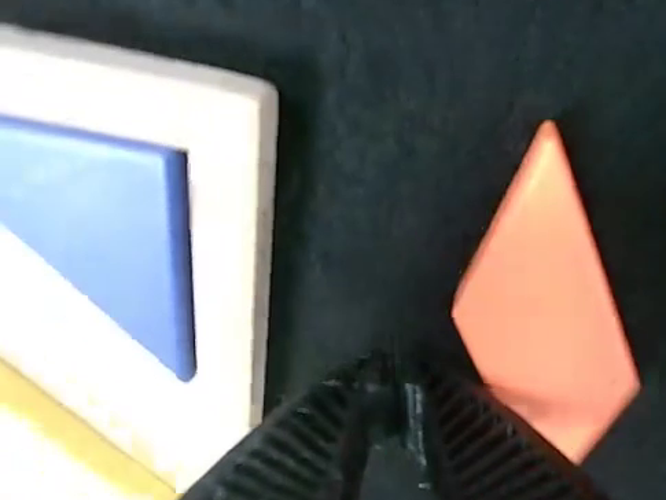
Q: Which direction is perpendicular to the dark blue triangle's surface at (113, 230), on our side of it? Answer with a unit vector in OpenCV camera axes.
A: (-0.22, 0.51, -0.83)
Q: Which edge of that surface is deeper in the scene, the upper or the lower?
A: Lower.
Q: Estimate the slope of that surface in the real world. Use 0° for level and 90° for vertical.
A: 2°.
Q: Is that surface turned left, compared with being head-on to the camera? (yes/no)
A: Yes.
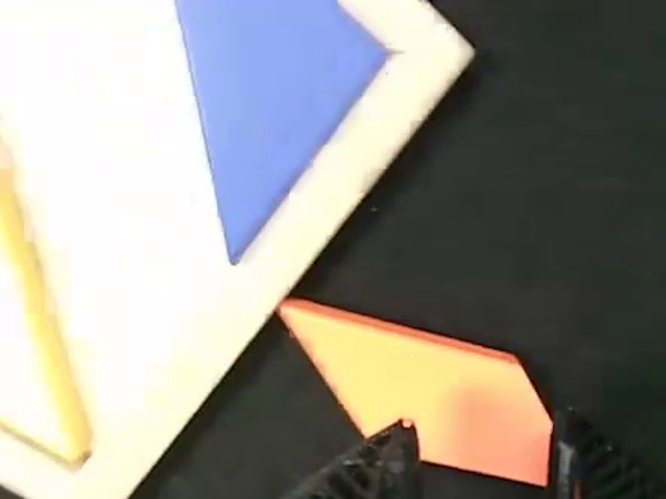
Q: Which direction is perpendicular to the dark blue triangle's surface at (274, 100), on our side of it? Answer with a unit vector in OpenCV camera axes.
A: (-0.10, 0.16, -0.98)
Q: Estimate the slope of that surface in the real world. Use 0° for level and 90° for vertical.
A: 2°.
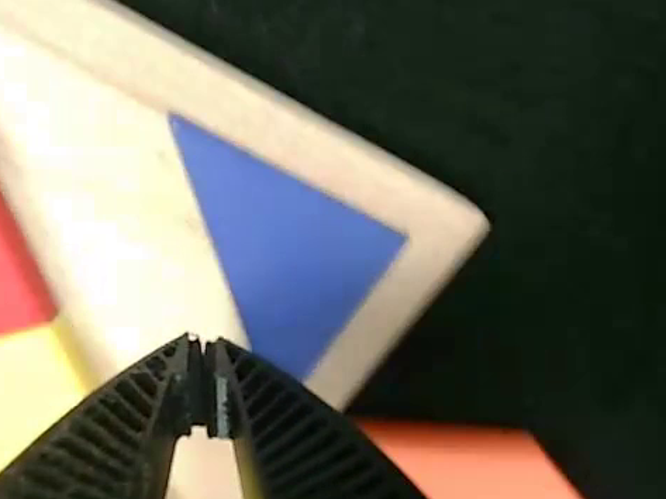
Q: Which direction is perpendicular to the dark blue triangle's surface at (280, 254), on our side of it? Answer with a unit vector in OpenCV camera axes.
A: (0.07, 0.41, -0.91)
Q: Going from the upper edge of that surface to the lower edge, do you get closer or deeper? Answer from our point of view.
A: Deeper.
